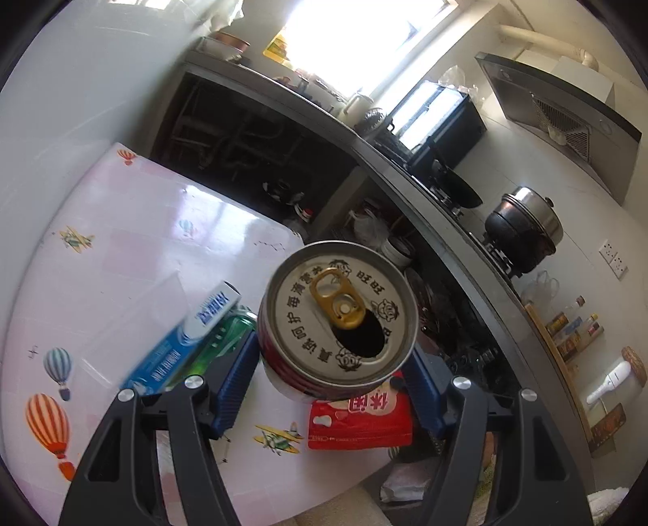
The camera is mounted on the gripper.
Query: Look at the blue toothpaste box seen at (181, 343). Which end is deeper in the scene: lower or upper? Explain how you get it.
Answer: Ends: lower (132, 399); upper (234, 288)
Axis, upper to lower (right, down, forward): [-0.31, 0.47, -0.83]
Result: upper
